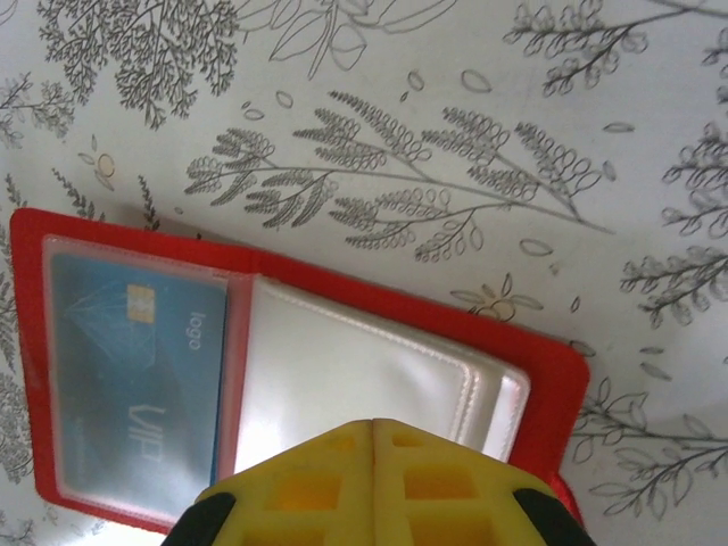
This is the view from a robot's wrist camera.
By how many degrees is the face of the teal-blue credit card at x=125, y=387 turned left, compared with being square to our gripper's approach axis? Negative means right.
9
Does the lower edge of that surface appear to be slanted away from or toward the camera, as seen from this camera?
away
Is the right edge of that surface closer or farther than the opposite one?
closer
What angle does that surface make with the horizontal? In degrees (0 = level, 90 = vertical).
17 degrees
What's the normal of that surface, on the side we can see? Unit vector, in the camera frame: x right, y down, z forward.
(-0.15, 0.27, -0.95)
